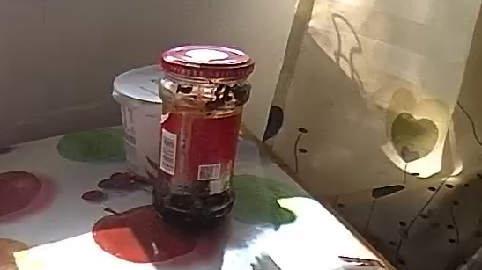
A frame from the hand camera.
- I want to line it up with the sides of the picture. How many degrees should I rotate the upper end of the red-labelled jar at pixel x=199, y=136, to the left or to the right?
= turn it left by 5°
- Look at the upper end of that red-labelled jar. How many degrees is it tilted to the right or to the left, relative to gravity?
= left by 1°
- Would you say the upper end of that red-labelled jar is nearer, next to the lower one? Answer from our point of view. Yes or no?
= yes
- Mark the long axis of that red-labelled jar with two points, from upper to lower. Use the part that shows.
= x=208, y=44 and x=193, y=229
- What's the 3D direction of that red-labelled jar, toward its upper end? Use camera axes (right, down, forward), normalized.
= x=0.10, y=-0.92, z=-0.37
